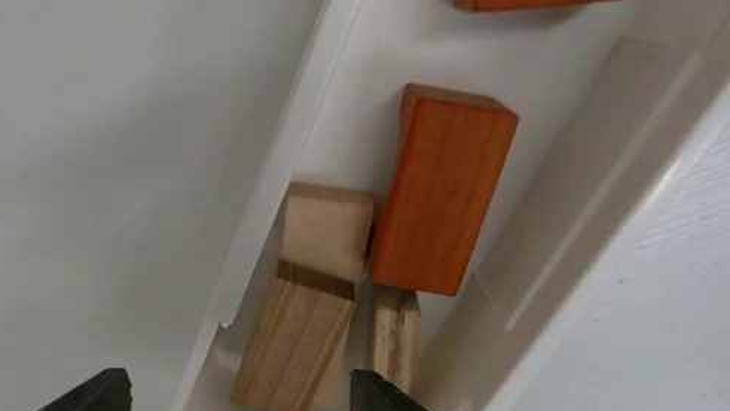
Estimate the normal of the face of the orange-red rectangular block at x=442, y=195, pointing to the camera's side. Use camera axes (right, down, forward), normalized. (0.08, 0.32, -0.94)
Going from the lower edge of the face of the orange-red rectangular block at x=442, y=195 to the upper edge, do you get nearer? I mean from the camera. Yes
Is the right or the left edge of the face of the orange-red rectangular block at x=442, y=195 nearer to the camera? Left
